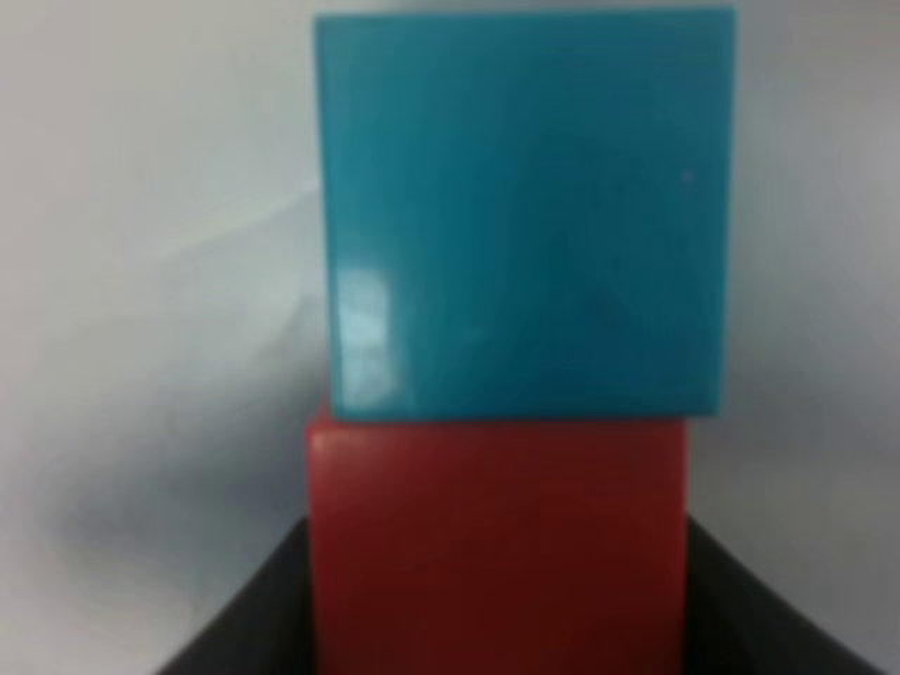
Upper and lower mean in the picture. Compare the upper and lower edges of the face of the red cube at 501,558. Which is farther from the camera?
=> The lower edge
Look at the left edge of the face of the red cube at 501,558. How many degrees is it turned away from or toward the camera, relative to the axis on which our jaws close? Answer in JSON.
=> {"direction": "toward", "degrees": 1}
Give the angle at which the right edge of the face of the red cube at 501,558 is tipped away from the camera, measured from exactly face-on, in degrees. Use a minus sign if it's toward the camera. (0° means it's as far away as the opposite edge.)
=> 5
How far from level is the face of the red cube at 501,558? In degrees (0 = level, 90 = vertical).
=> 4°
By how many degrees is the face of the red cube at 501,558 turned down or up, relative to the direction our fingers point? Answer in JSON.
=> {"direction": "up", "degrees": 13}
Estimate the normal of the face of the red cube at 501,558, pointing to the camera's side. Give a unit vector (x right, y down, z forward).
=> (0.02, 0.16, -0.99)
